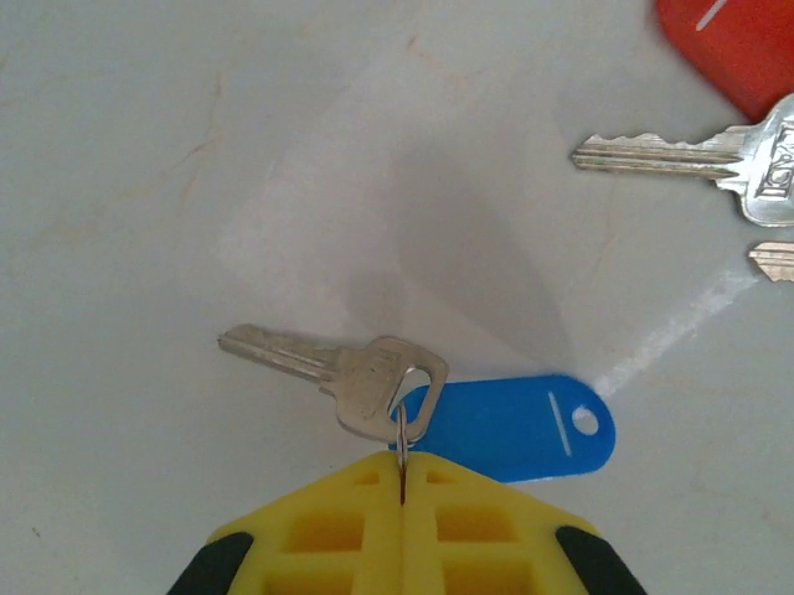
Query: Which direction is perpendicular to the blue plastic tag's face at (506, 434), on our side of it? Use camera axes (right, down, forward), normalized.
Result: x=0.00, y=-0.51, z=-0.86
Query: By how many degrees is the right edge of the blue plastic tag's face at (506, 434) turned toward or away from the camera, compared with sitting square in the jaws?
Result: Away from the camera by 1 degree.
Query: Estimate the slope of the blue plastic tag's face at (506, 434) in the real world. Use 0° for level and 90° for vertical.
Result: 45 degrees.
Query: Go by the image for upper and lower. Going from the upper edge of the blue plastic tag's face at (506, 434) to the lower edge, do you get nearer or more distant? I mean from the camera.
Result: Nearer.
